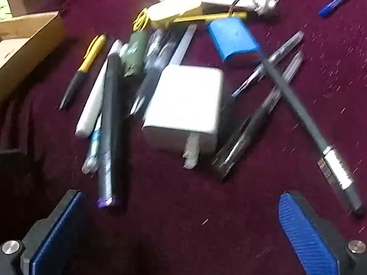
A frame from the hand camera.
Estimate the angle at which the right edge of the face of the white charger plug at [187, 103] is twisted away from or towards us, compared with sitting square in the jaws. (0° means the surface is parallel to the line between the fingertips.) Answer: 5 deg towards us
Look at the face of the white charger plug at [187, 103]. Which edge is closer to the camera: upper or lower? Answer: the lower edge
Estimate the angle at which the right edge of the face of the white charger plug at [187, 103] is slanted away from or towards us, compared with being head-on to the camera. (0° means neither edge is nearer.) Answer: 5 deg towards us
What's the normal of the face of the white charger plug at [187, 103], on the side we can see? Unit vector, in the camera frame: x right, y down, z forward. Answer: [-0.08, -0.56, -0.83]
